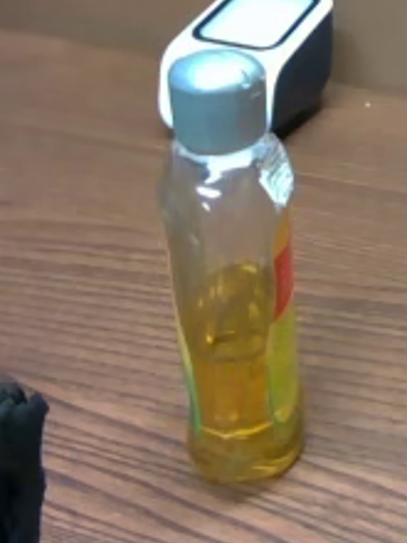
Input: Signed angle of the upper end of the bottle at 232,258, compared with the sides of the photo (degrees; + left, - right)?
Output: 5
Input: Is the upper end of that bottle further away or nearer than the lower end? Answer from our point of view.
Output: nearer
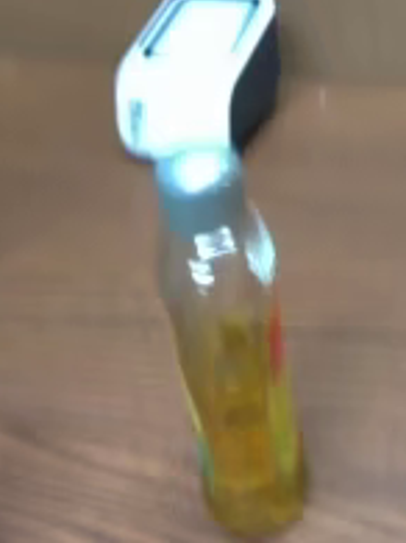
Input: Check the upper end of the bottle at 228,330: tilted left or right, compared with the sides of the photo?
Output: left
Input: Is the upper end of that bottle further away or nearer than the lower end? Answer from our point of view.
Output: nearer
